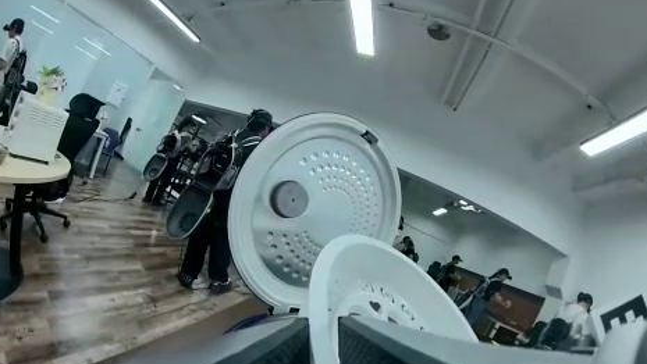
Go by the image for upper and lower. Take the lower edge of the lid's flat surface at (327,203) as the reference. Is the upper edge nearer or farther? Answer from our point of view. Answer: nearer
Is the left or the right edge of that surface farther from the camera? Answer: the right edge
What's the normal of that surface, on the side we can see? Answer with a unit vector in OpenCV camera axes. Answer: (0.56, 0.09, -0.83)
